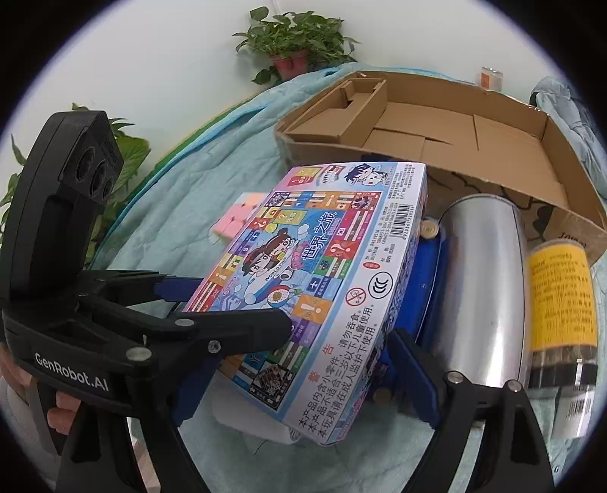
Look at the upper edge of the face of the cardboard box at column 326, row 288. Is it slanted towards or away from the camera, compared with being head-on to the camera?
away from the camera
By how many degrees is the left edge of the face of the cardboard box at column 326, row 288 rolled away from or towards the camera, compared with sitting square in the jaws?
20° away from the camera
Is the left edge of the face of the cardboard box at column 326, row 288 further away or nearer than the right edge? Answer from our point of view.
further away
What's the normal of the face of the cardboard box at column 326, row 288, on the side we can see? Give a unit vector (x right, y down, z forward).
[-0.35, -0.58, -0.74]
